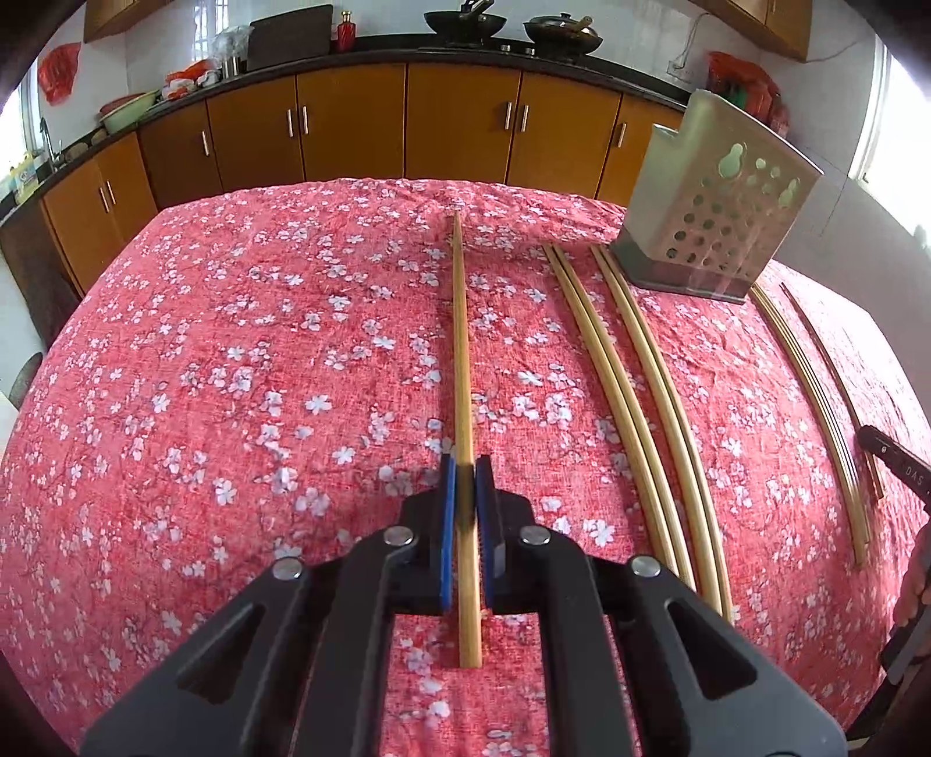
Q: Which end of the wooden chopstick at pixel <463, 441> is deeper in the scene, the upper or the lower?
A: the upper end
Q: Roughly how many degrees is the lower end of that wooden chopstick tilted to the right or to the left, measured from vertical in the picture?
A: 2 degrees to the right
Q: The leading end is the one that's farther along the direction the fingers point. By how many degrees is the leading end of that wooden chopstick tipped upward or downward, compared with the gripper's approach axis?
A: 37 degrees upward
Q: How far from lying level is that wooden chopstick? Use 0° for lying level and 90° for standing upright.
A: 0 degrees
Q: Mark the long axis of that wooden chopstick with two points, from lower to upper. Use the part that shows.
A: <471, 667> and <456, 211>
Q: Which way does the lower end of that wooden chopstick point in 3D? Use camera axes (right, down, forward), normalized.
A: x=0.03, y=0.79, z=-0.61
